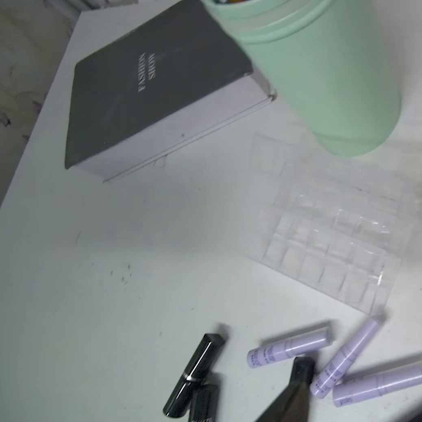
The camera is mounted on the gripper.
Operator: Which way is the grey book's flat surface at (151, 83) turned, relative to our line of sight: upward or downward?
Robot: Up
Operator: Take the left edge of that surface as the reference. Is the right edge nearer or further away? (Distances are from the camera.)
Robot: Nearer
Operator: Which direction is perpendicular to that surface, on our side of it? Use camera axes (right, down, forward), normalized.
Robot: (-0.71, -0.30, -0.64)
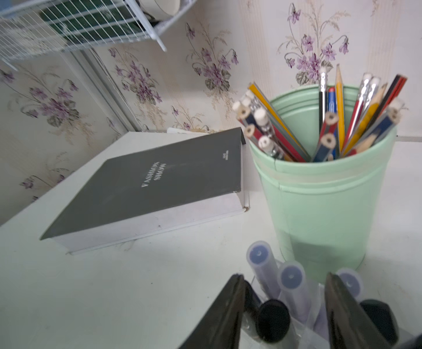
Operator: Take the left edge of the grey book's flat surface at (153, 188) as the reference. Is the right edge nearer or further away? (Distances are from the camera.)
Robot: Nearer
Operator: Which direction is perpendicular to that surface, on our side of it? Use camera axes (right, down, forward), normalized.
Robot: (-0.38, -0.72, -0.59)
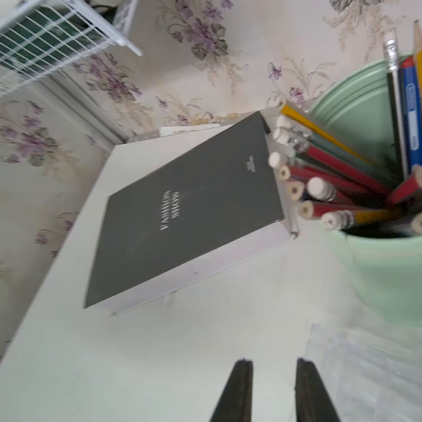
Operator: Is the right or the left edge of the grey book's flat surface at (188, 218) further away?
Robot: Left
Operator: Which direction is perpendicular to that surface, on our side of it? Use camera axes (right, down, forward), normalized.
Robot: (-0.57, -0.48, -0.67)
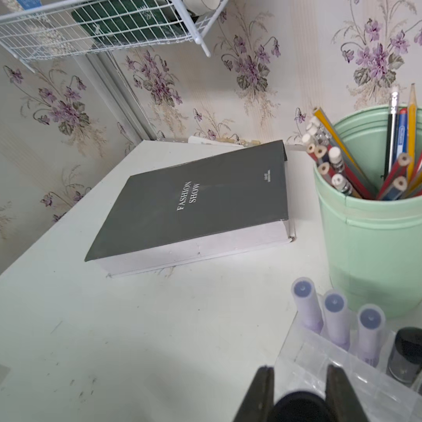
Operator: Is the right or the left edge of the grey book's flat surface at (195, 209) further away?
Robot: Left
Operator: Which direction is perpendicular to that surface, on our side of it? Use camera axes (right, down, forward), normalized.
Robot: (-0.41, -0.68, -0.61)
